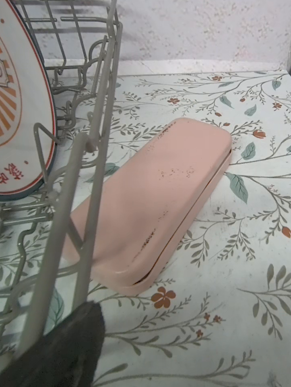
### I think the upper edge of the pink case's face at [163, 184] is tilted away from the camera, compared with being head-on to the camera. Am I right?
Yep.

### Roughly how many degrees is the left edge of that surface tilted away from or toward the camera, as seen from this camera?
8° away from the camera.

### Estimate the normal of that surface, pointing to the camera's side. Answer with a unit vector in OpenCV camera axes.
x=-0.15, y=-0.68, z=-0.72

